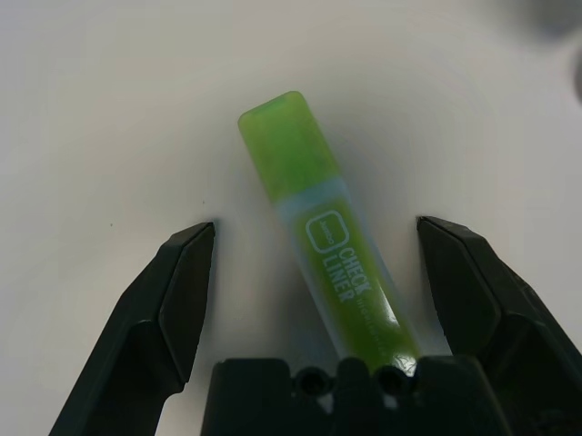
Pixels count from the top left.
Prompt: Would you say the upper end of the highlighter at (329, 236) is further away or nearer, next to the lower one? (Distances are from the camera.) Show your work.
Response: Ends: upper (267, 101); lower (396, 381)
Axis, lower to upper (right, down, forward): (-0.39, -0.89, 0.22)
Result: Further away.

